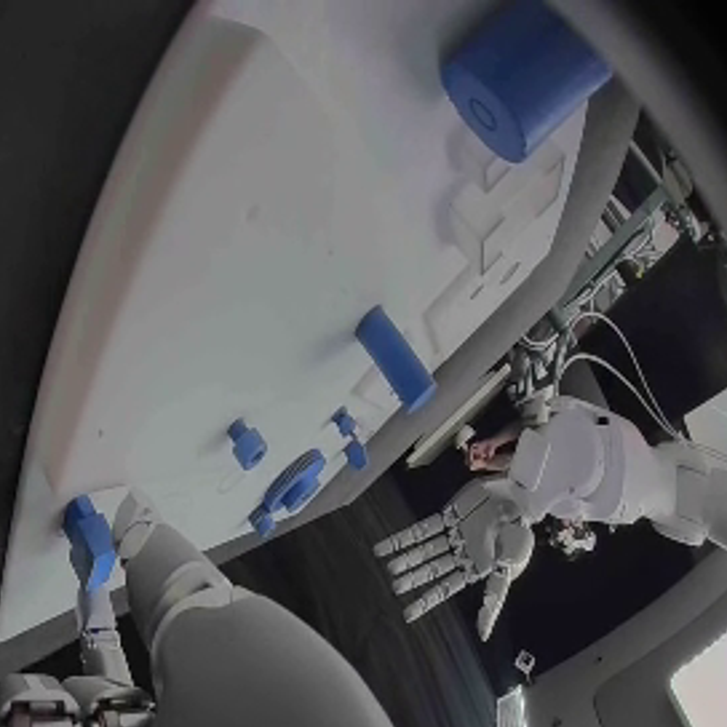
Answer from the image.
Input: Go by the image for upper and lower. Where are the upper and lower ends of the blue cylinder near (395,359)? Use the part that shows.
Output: (363,317) and (425,402)
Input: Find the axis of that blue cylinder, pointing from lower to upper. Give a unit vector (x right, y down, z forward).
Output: (-0.62, -0.70, 0.35)
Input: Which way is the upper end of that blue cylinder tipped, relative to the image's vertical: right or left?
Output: left
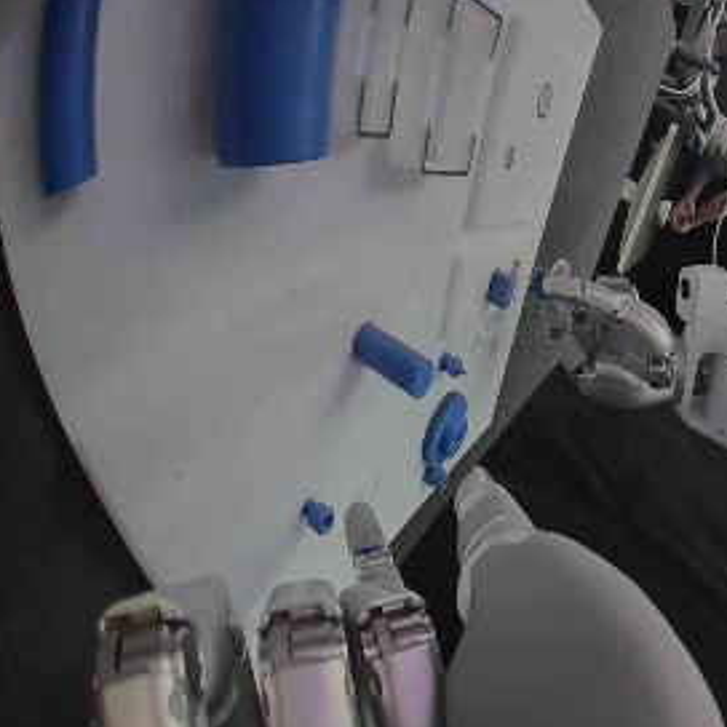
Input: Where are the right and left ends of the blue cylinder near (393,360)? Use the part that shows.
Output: (430,385) and (356,336)
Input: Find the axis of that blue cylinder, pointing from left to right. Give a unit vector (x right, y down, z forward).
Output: (0.70, 0.39, -0.60)
